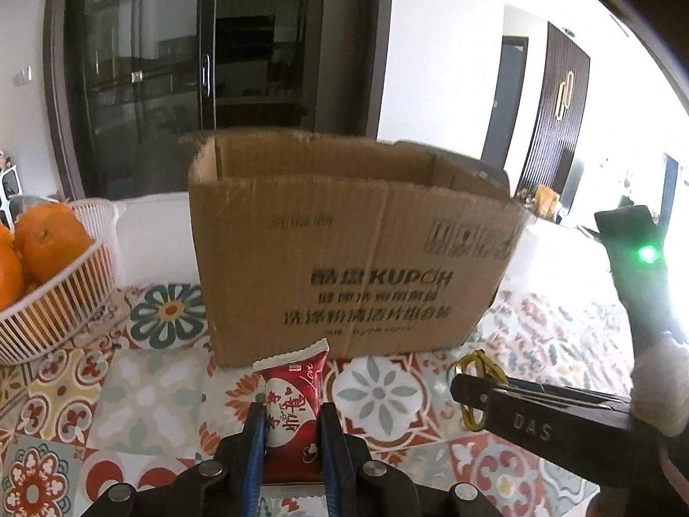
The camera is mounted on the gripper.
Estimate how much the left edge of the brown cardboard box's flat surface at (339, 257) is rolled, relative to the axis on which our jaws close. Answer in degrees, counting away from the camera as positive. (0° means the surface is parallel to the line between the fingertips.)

-7

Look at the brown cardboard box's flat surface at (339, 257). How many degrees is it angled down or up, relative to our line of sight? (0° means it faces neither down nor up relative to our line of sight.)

down by 34°

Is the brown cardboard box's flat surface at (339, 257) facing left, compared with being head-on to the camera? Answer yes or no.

no

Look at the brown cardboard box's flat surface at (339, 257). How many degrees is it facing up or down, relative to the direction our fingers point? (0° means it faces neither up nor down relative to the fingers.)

down by 32°

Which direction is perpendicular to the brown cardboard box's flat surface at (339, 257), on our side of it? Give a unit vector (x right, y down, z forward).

(0.25, 0.55, -0.80)

